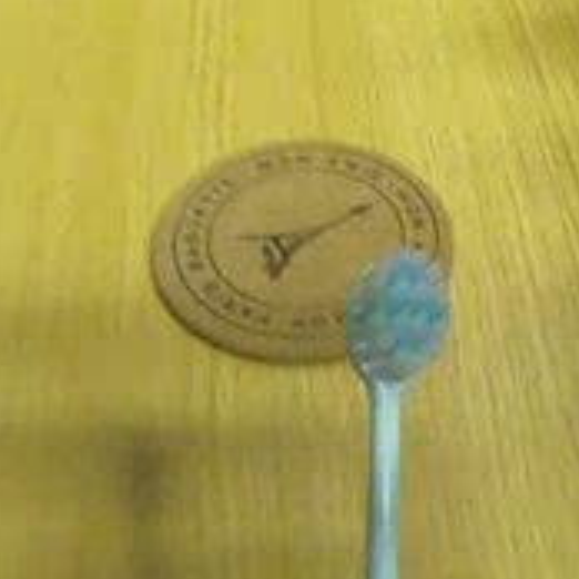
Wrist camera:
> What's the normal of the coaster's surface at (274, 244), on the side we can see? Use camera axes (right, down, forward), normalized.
(-0.05, -0.61, -0.79)
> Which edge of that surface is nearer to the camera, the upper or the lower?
the lower edge
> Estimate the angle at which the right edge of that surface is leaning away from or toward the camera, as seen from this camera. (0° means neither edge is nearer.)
toward the camera by 5 deg
